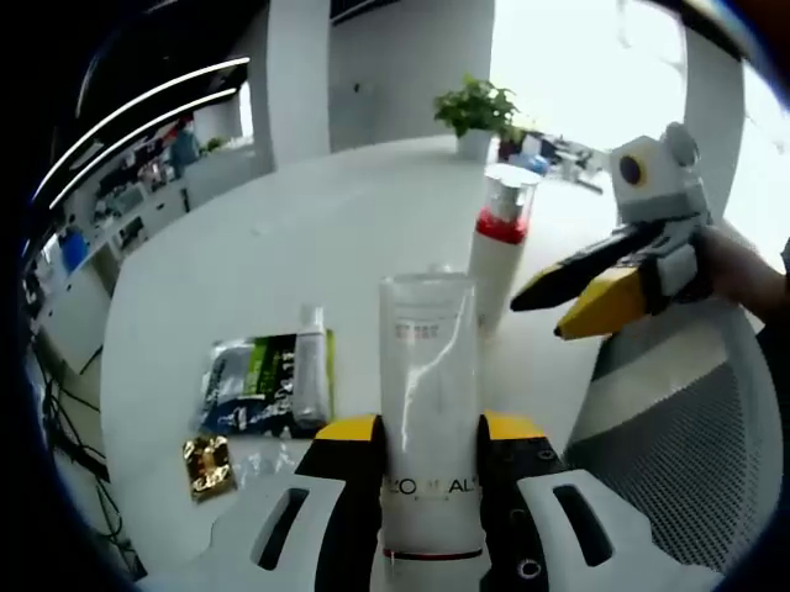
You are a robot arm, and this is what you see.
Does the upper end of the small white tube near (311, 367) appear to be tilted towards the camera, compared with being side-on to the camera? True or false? False.
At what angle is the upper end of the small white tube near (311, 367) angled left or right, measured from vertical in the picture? 1 degree right.
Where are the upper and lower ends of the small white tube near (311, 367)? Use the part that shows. (314, 306) and (312, 428)
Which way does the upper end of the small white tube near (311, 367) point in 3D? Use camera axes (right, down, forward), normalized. (-0.15, -0.68, 0.71)
